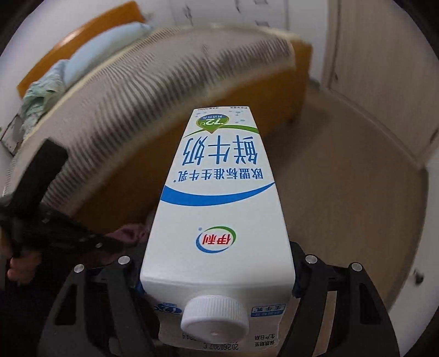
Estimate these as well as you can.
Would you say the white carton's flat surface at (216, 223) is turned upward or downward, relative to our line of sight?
Up
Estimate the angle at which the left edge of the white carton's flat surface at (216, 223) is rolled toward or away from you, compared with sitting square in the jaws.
3° away
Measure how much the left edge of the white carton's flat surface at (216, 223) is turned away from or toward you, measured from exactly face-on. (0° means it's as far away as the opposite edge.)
4° away
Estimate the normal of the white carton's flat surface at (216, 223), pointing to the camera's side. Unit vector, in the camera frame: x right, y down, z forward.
(-0.04, -0.72, -0.69)
